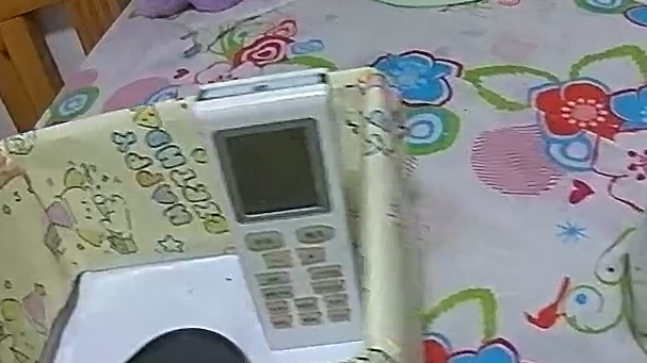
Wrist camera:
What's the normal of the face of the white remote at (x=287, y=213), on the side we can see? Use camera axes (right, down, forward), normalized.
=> [-0.01, 0.58, -0.81]
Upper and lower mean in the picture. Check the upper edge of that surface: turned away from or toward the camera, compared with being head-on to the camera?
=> Toward the camera.
